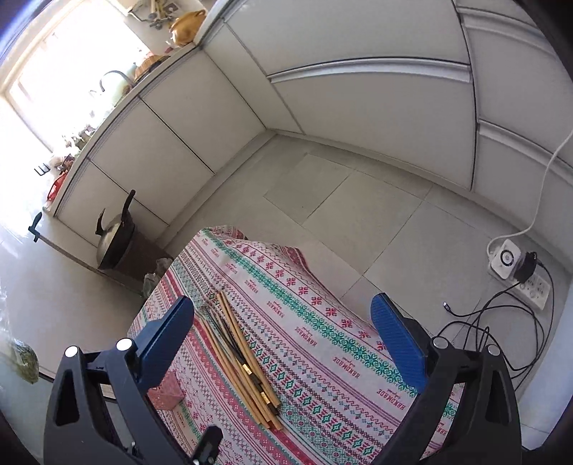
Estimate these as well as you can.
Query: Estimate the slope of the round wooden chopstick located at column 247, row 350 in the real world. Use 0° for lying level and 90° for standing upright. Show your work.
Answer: Ends: lower column 278, row 406; upper column 219, row 292
Axis, upper to lower (right, down, forward): (0.50, 0.48, -0.73)
Up: (-0.50, -0.50, -0.71)
Result: 2°.
